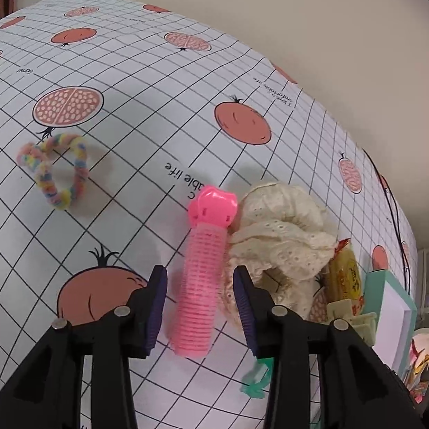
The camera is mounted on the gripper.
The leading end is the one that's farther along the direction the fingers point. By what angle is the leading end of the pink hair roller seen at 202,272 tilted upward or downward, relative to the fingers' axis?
Up by 58 deg.

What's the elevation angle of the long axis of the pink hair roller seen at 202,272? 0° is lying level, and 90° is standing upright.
4 deg.

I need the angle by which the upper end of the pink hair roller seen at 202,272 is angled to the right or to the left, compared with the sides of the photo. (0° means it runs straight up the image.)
Right by 10 deg.

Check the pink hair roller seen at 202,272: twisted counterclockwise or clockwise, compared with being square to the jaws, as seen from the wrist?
CW.

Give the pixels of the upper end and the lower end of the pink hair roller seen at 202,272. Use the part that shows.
216,186 and 187,357

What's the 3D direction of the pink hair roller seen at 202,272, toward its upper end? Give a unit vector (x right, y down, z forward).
[0.15, -0.94, 0.31]

